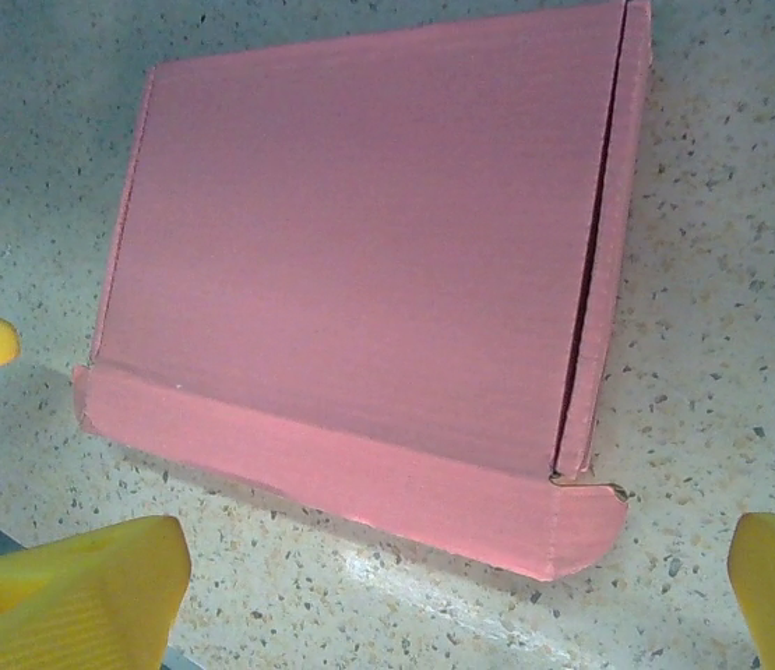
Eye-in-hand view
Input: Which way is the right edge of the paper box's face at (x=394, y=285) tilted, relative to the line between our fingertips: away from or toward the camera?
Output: Toward the camera.
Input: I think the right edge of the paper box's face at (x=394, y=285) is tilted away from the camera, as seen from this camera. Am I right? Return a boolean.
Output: False
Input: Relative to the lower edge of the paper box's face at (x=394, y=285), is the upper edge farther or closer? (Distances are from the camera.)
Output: Farther.
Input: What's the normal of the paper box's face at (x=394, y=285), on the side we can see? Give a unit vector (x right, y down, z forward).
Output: [-0.51, -0.13, -0.85]
